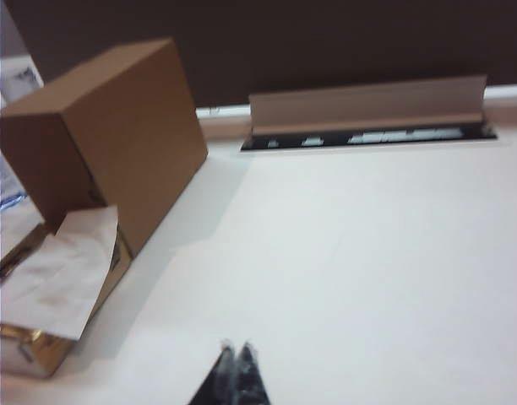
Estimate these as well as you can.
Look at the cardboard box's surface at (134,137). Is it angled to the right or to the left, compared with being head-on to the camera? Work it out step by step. Normal (right, down, forward): [0.95, -0.01, -0.32]
Result: to the right
